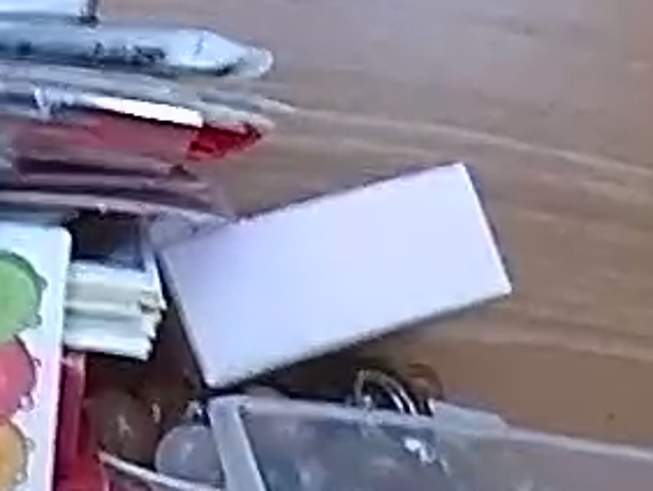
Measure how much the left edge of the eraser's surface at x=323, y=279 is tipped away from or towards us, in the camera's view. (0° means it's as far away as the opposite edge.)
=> Towards by 11°
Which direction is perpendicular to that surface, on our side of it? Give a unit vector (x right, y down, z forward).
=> x=0.20, y=-0.13, z=-0.97
